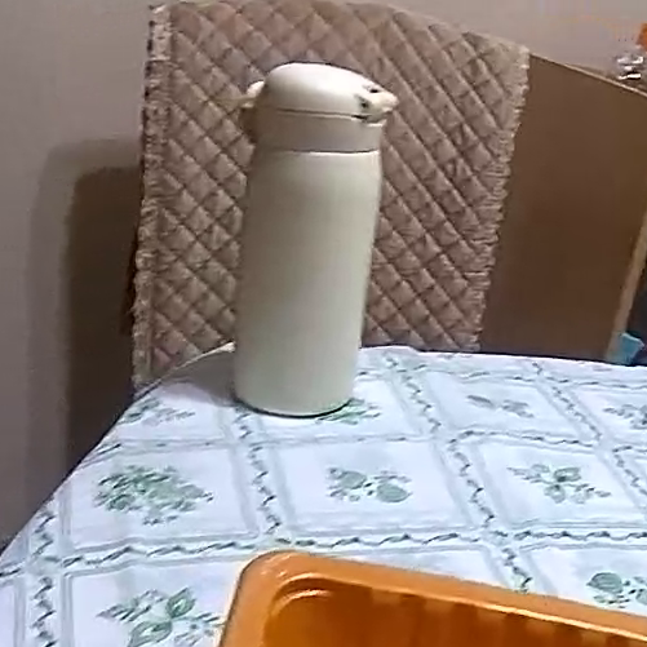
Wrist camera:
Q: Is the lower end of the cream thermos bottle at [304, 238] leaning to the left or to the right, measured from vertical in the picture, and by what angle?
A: 6° left
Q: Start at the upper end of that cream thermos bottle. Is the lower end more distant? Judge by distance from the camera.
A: yes
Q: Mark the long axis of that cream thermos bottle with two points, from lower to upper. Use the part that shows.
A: [286, 416] and [326, 64]
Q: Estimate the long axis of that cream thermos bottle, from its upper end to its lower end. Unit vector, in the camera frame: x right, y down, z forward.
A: x=-0.10, y=0.93, z=0.35
